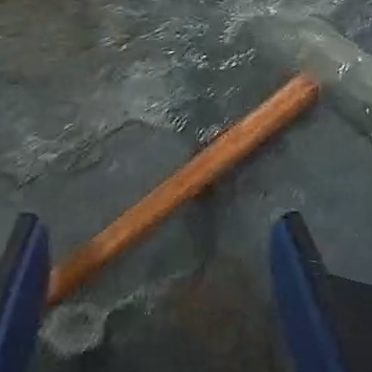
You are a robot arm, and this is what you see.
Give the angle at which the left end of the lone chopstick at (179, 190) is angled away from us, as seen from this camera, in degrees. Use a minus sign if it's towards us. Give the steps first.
Ends: left (40, 294); right (315, 80)
Axis, right to left (right, down, forward): [-0.76, 0.60, -0.25]
Result: -15
